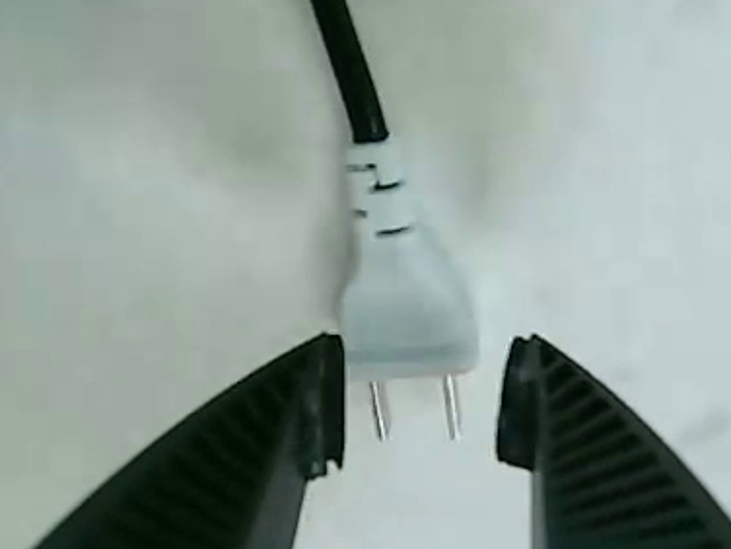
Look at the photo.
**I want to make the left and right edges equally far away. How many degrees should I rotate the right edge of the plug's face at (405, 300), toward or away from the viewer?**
Turn it away from the viewer by 6°

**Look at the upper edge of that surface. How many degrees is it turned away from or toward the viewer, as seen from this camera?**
Toward by 27°

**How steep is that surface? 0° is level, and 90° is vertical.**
6°

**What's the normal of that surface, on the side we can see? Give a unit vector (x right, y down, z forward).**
x=-0.14, y=0.43, z=-0.89

